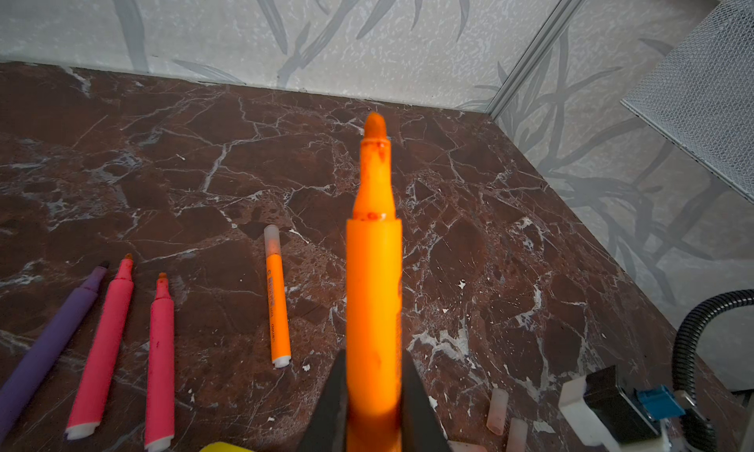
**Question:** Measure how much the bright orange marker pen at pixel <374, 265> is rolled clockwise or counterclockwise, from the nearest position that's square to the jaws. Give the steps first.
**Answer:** Ends: upper <376, 113>; lower <371, 451>
Axis, lower to upper (right, down, forward): x=0.01, y=-1.00, z=0.00
Fingers: x=-0.02, y=-0.48, z=0.88
Result: 1° clockwise.

